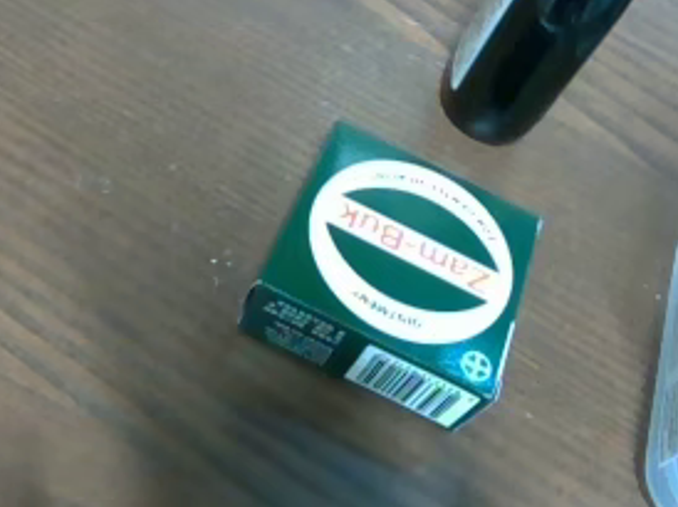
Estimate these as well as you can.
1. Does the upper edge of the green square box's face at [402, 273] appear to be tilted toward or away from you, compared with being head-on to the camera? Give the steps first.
Normal (right, down, forward): x=0.31, y=-0.52, z=-0.80
Result: away
